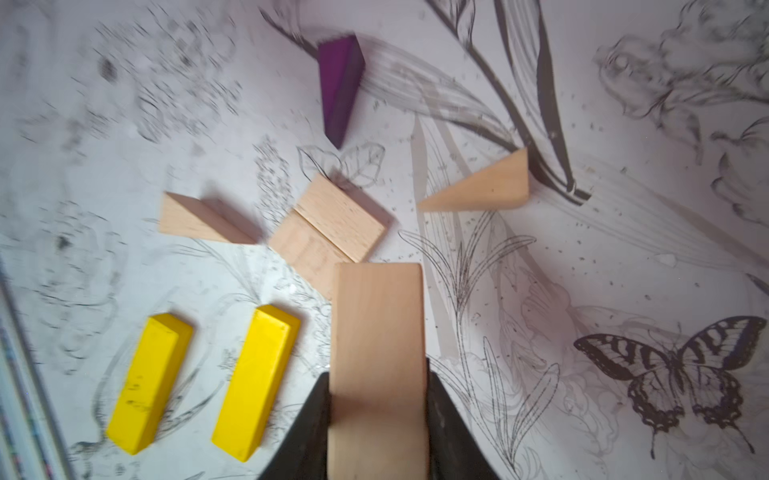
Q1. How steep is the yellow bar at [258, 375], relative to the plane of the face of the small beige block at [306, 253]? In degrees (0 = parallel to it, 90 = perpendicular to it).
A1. 0°

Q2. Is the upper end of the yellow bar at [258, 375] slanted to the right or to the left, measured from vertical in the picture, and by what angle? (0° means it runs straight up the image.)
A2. 18° right

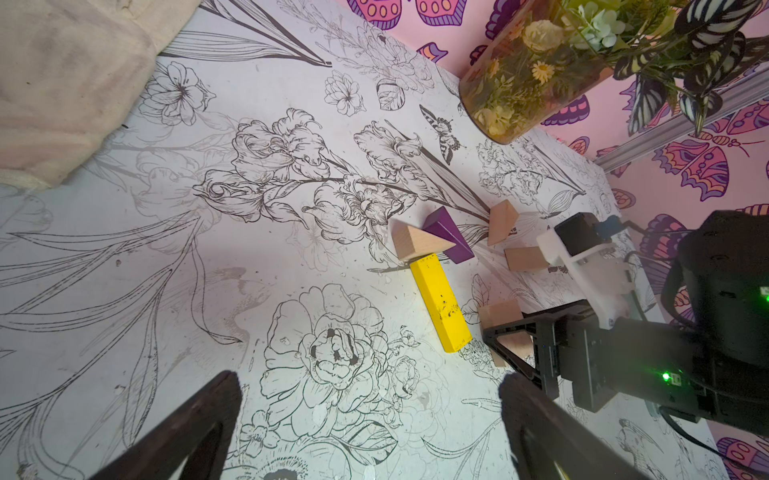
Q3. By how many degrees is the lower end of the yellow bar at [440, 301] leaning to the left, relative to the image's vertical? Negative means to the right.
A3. -23

